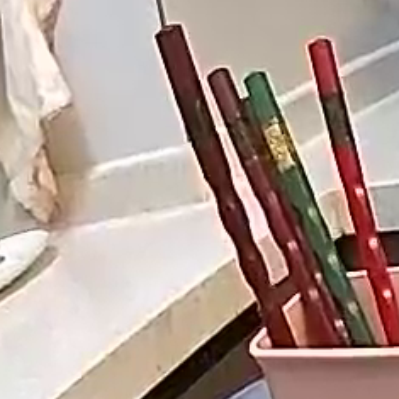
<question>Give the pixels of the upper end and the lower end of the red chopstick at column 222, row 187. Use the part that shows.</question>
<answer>column 164, row 25 and column 287, row 349</answer>
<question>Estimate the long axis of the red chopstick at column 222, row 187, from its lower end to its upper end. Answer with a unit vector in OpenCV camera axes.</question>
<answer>x=-0.40, y=-0.91, z=-0.12</answer>
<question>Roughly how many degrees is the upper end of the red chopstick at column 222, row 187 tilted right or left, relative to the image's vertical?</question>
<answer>21° left</answer>
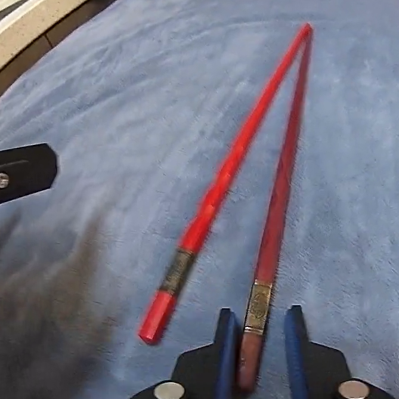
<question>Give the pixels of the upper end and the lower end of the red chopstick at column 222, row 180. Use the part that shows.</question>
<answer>column 307, row 23 and column 146, row 342</answer>
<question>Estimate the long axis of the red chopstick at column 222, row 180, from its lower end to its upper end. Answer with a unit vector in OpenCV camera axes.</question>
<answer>x=0.40, y=-0.77, z=0.50</answer>
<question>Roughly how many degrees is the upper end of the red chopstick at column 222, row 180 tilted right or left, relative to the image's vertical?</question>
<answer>27° right</answer>
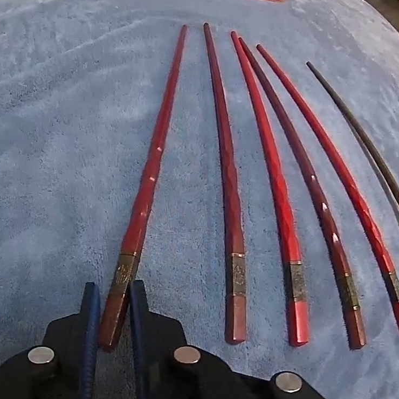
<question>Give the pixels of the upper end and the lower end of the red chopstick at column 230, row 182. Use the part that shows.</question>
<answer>column 205, row 23 and column 236, row 343</answer>
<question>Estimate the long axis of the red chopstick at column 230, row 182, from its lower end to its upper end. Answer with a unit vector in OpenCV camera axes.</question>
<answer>x=-0.02, y=-0.86, z=0.52</answer>
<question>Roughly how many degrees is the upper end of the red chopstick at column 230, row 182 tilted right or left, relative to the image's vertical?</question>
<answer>6° left</answer>
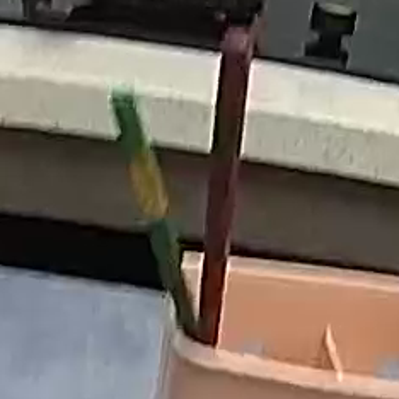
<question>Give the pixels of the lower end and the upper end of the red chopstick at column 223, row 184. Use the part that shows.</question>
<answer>column 207, row 345 and column 239, row 24</answer>
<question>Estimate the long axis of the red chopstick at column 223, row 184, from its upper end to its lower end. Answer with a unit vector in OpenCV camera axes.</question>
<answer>x=-0.06, y=0.78, z=0.62</answer>
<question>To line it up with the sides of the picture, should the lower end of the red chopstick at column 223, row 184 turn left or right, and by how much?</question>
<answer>turn it 6° right</answer>
